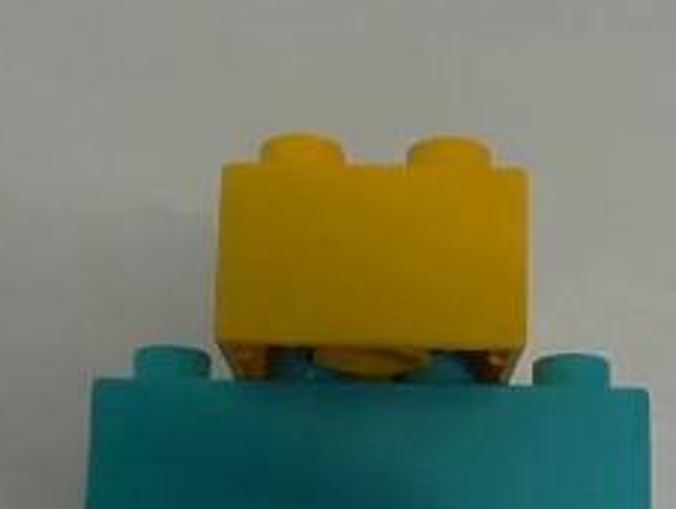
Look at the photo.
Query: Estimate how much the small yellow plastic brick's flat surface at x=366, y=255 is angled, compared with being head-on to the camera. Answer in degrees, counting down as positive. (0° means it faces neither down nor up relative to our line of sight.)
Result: -8
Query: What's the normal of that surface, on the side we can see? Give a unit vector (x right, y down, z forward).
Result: [-0.02, -0.14, -0.99]
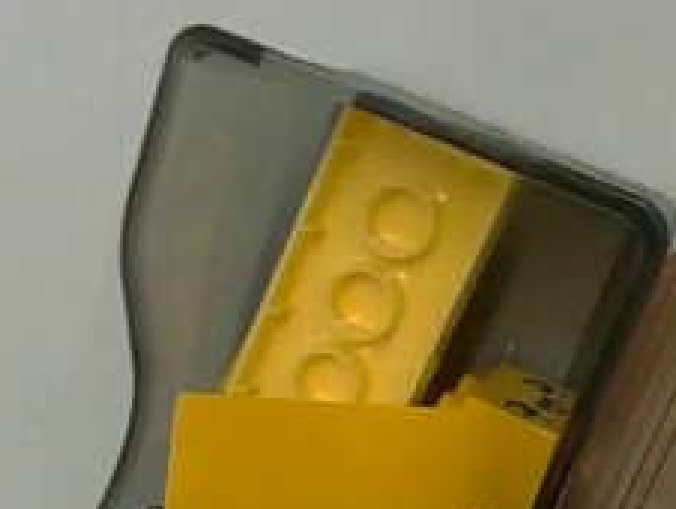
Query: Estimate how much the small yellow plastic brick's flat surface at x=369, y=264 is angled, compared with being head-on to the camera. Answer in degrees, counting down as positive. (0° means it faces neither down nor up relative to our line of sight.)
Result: 7
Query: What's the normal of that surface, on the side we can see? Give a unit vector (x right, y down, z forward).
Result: [-0.37, 0.11, -0.92]
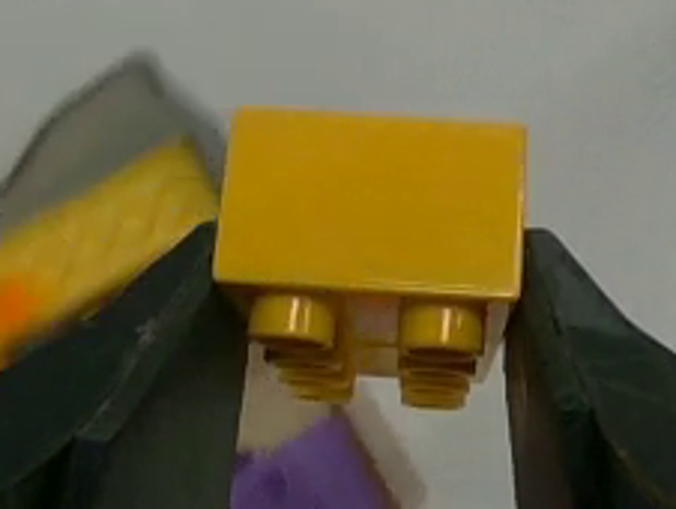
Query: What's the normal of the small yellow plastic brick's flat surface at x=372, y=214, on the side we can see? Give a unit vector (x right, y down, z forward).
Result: [-0.11, -0.21, -0.97]
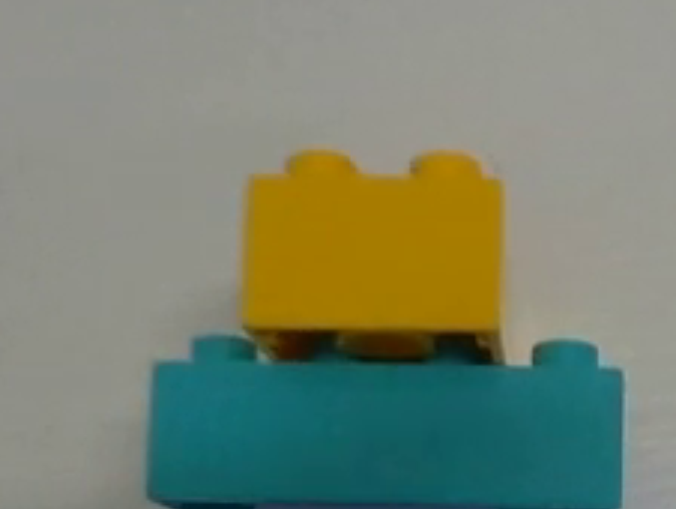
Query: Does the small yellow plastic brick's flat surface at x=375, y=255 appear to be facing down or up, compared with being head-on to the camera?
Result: Up.
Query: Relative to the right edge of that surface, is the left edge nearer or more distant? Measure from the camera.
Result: More distant.
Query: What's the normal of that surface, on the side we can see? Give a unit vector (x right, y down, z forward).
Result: [-0.17, -0.34, -0.92]
